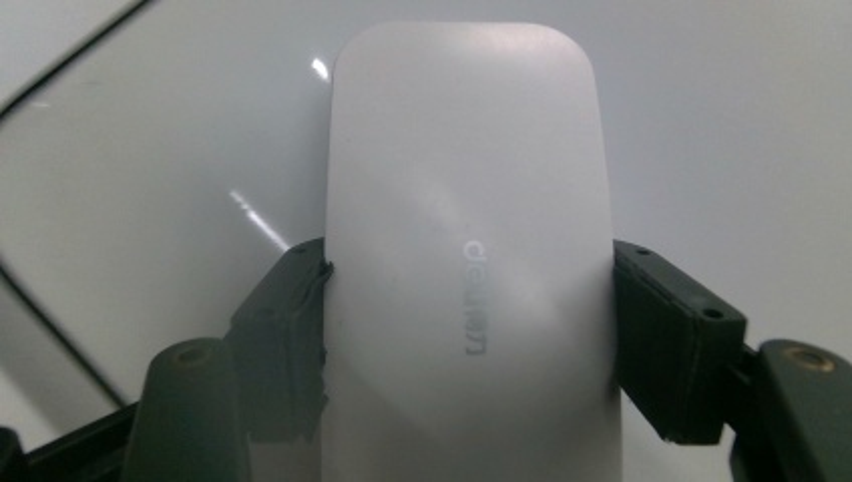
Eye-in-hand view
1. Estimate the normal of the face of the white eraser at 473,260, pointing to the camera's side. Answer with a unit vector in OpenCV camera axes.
(0.02, -0.17, -0.98)
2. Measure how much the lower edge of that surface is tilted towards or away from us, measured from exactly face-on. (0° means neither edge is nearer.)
Towards by 7 degrees.
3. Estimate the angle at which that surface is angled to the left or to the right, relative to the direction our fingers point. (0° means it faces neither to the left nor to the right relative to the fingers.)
Right by 1 degree.
